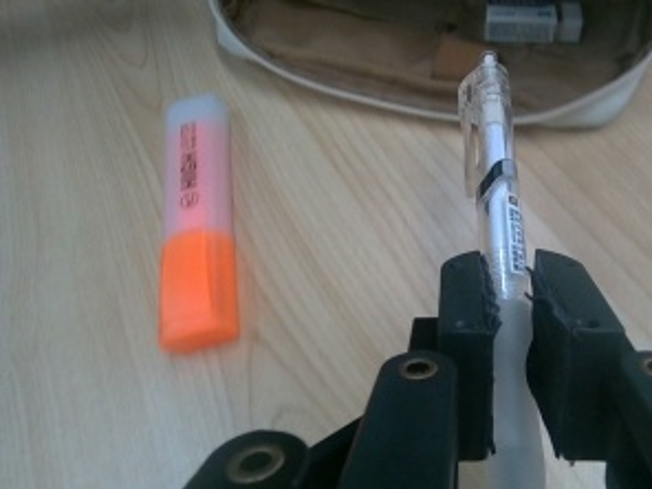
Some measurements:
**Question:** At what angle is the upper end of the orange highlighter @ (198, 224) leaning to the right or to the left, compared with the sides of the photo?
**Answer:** Left by 1 deg

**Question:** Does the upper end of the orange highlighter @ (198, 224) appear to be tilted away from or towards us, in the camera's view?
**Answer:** Away

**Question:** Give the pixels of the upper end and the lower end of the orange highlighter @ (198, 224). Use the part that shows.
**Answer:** (197, 93) and (200, 350)

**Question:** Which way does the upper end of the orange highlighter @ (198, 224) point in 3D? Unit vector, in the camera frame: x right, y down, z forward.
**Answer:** x=-0.13, y=-0.81, z=0.58

